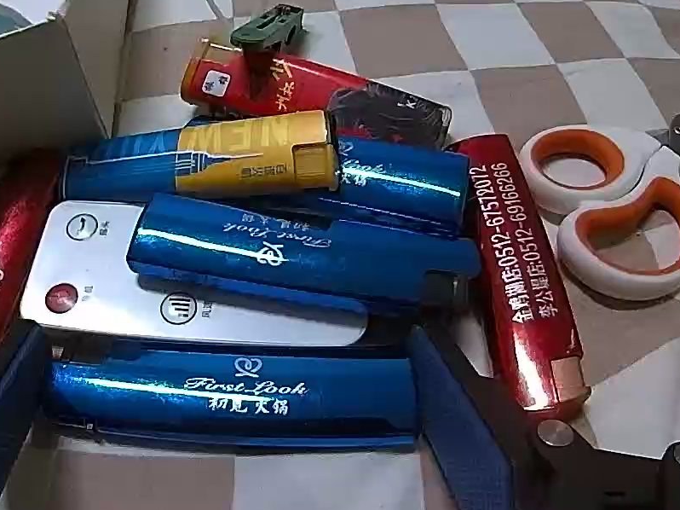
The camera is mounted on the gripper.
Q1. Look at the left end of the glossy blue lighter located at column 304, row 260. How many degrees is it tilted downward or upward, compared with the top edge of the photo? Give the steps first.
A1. Ends: left column 130, row 234; right column 479, row 280
Result: Upward by 7 deg

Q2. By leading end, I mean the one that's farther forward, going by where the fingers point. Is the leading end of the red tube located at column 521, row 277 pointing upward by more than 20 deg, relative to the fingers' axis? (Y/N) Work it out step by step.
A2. Ends: upper column 482, row 133; lower column 545, row 424
Axis, lower to upper (right, down, forward): [-0.02, -0.83, 0.56]
Fingers: [-0.20, -0.38, 0.90]
Result: Y

